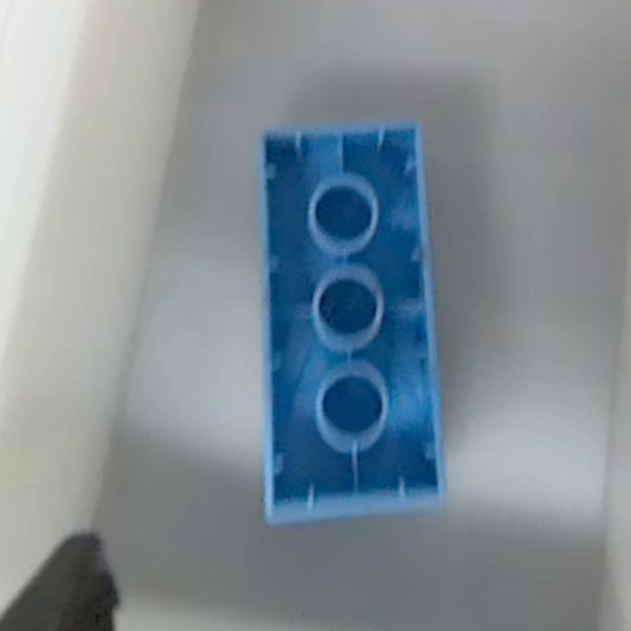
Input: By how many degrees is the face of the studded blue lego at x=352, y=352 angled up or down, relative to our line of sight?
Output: up by 1 degree
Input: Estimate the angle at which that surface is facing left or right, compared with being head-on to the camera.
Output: left by 2 degrees
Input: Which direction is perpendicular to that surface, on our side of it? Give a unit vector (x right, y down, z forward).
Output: x=-0.07, y=-0.05, z=-1.00
